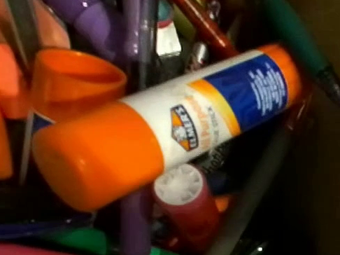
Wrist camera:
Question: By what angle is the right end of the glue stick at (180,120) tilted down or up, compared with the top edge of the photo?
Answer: 26° up

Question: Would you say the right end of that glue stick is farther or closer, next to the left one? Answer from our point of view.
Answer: farther

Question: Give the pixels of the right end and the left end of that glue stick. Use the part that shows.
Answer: (295,64) and (48,184)

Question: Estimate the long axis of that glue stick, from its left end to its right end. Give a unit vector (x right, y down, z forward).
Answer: x=0.78, y=-0.42, z=0.46

